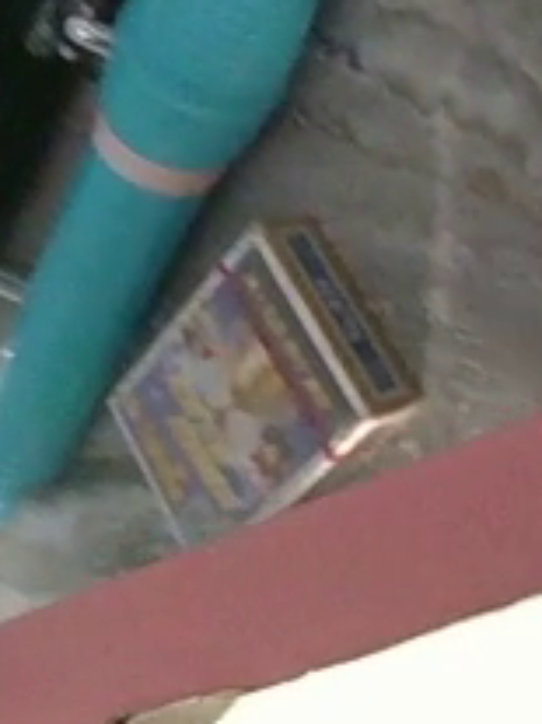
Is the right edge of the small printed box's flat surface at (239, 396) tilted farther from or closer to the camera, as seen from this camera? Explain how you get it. Normal (right, down, forward): [-0.73, 0.19, -0.66]
Result: closer to the camera
